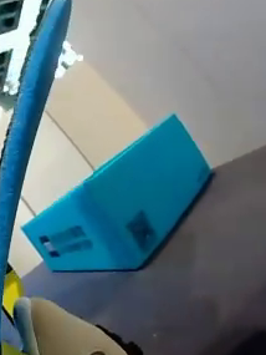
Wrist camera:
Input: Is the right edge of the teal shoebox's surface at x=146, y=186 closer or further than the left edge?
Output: Further
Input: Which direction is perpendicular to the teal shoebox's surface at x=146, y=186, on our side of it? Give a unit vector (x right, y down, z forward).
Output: x=0.61, y=-0.32, z=-0.72
